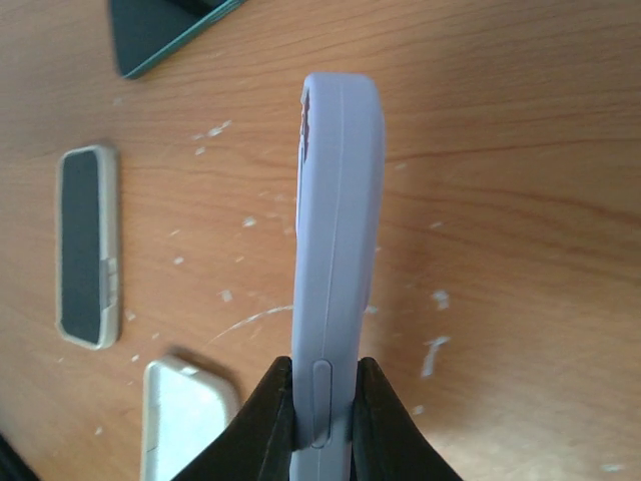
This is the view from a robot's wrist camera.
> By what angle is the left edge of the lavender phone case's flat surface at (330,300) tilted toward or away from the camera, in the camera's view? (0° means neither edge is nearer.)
6 degrees toward the camera
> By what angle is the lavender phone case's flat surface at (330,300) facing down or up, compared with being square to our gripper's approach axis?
11 degrees up
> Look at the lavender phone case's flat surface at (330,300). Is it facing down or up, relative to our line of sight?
down
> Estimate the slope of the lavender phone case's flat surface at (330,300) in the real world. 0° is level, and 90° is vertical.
41 degrees
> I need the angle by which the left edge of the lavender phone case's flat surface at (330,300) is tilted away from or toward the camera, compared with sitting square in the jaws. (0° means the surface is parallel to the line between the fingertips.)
5 degrees toward the camera
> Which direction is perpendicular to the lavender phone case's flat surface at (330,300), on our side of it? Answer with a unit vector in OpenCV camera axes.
(0.08, 0.28, -0.96)
